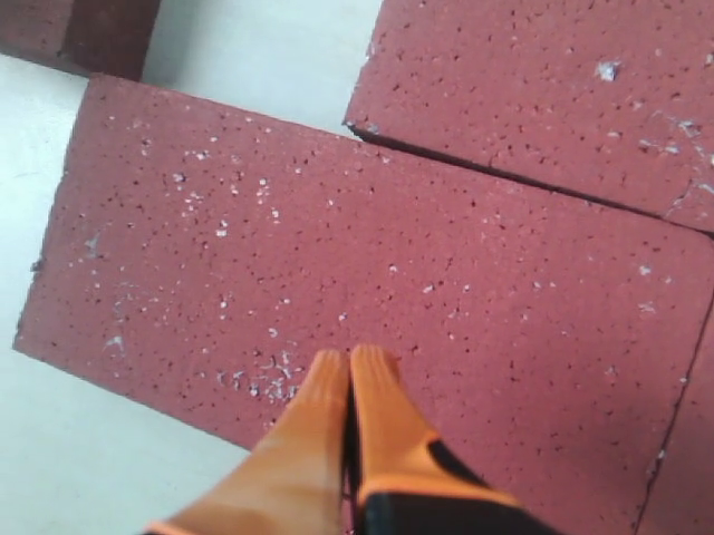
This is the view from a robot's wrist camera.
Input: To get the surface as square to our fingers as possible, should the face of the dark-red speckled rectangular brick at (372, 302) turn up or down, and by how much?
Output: Turn it 22 deg down
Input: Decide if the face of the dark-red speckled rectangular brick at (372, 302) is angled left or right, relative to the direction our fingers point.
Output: Left
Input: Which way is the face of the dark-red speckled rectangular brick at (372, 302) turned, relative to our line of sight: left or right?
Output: Left
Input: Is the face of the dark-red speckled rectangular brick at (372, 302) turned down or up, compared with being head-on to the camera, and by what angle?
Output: 4 deg down
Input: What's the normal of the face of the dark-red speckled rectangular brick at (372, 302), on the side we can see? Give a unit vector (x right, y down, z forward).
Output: x=-0.24, y=0.00, z=-0.97
